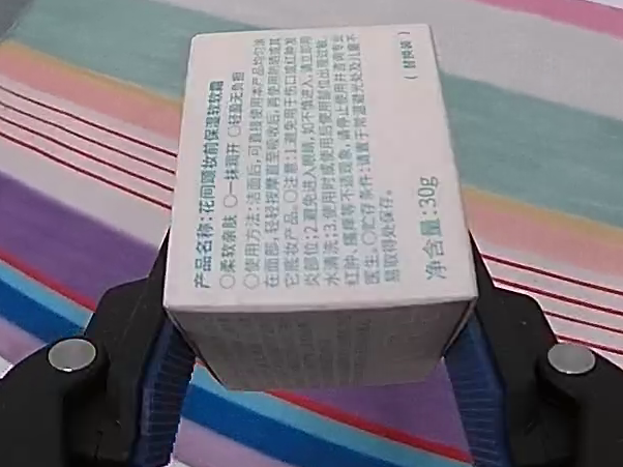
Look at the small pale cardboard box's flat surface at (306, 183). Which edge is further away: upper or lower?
Upper.
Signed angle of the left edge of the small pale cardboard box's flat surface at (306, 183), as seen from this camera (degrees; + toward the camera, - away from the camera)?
-4
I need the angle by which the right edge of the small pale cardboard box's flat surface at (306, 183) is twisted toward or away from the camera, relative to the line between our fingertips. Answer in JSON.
{"direction": "toward", "degrees": 4}
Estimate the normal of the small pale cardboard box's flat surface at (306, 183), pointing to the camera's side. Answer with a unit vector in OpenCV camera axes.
x=-0.06, y=-0.38, z=-0.92
